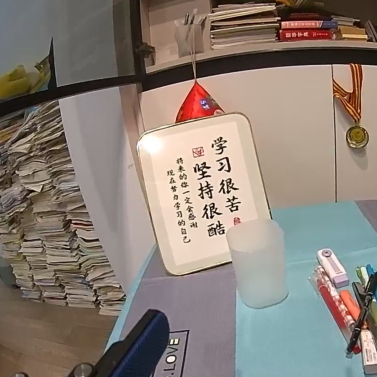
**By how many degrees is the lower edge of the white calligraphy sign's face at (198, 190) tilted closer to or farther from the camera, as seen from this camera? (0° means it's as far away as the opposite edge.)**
closer by 5 degrees

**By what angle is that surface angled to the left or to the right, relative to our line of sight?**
left by 1 degree

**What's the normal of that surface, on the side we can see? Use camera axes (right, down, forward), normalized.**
[-0.06, -0.10, -0.99]

